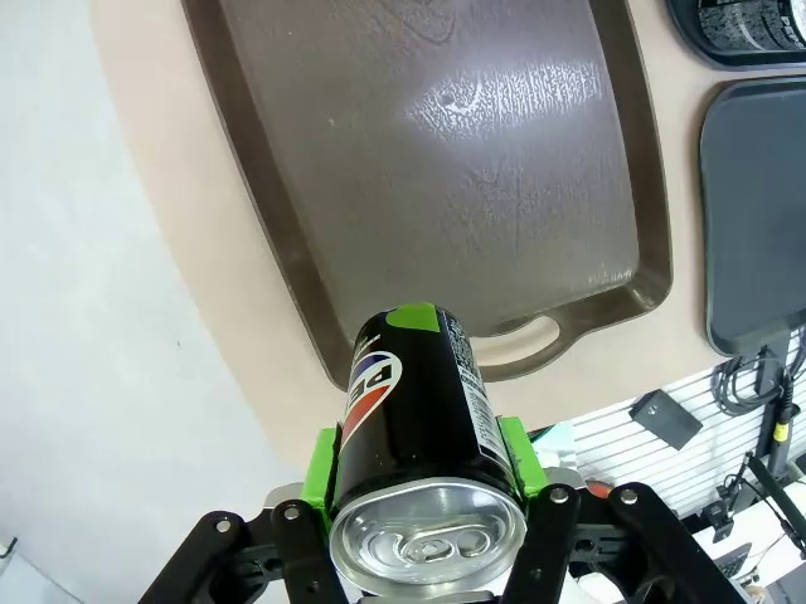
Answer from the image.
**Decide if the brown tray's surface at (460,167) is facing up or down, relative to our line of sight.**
down

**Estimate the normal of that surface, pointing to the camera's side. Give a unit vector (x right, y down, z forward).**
x=0.02, y=0.42, z=-0.91

